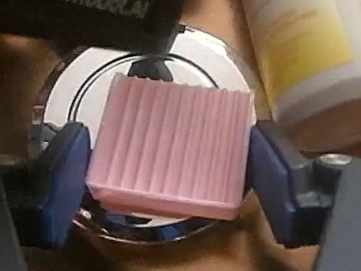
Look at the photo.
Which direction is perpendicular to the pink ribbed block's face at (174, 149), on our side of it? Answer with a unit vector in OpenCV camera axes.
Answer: (0.06, -0.39, -0.92)
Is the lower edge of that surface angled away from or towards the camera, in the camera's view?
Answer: Towards the camera.
